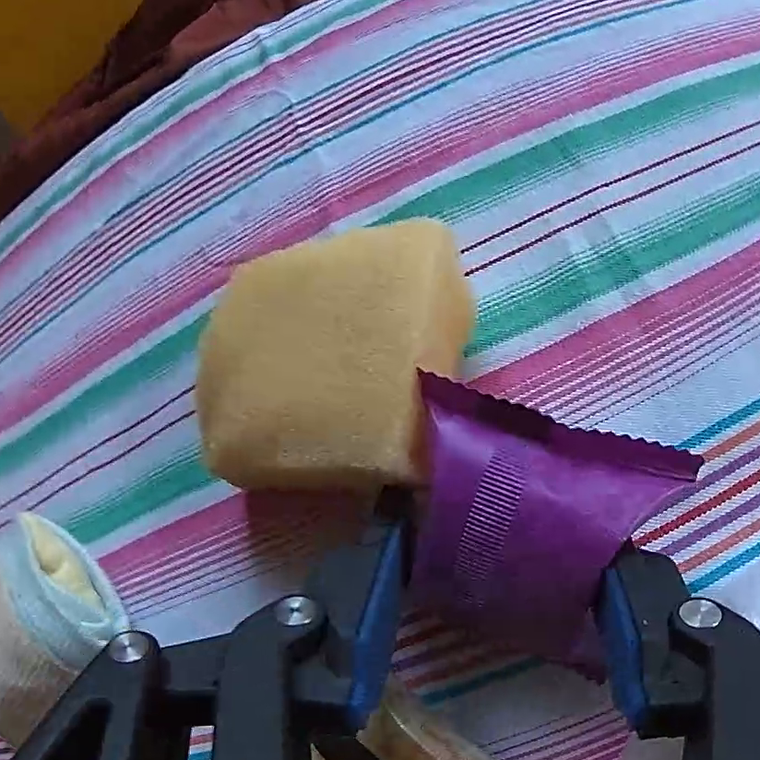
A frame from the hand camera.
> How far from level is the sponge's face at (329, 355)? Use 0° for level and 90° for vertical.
4°
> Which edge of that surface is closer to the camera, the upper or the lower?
the lower edge
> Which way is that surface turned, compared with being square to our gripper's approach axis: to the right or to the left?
to the left
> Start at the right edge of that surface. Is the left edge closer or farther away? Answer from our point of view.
farther away
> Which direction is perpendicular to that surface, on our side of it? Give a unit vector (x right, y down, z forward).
x=-0.40, y=-0.29, z=-0.87
